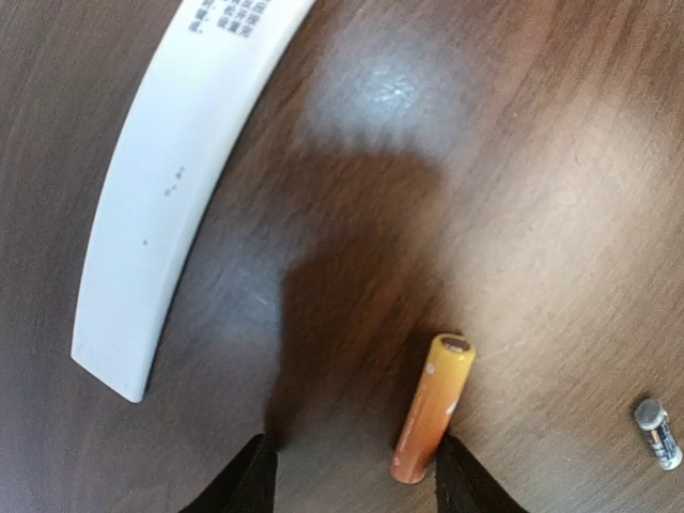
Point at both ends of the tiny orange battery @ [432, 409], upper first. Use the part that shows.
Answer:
[459, 335] and [402, 483]
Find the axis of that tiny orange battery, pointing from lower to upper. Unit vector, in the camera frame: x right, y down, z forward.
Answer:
(0.16, -0.94, -0.30)
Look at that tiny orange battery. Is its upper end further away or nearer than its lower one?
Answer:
nearer
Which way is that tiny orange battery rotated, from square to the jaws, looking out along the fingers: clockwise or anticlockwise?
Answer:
clockwise
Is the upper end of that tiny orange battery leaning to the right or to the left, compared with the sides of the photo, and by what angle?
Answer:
21° right
